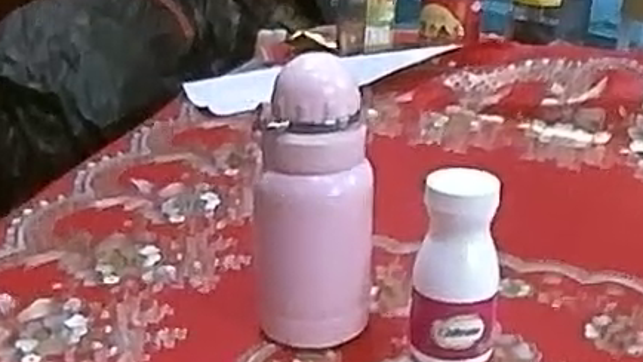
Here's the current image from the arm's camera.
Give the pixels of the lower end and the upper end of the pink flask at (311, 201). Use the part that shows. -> (314, 350) and (313, 54)
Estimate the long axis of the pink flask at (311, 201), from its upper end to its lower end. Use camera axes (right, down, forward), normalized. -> [0.01, 0.95, 0.31]
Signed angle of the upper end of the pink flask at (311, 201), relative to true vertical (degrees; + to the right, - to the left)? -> 0
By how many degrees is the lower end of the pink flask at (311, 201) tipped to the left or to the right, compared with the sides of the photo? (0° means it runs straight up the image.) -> 0°
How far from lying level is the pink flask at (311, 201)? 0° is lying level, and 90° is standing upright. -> 86°
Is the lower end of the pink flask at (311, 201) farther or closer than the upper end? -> Farther
